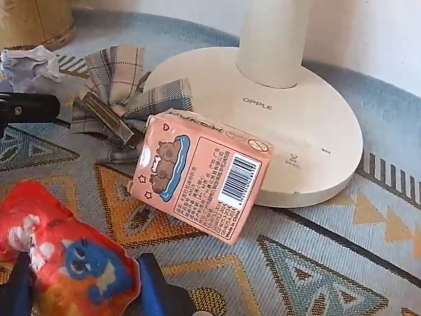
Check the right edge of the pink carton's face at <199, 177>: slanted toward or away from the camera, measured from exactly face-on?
toward

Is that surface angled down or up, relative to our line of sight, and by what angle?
down by 7°

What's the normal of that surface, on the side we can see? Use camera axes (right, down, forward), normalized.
x=-0.23, y=0.05, z=-0.97

